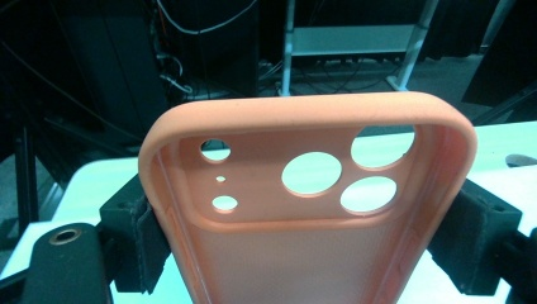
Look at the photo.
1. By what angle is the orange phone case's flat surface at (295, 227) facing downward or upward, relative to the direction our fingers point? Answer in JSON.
{"direction": "down", "degrees": 14}
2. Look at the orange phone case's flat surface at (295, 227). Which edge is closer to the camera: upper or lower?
Upper
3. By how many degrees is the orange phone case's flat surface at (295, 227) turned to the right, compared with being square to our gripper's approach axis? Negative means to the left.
1
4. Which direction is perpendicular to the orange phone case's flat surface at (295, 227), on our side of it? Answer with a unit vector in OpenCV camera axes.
[0.01, 0.52, -0.85]
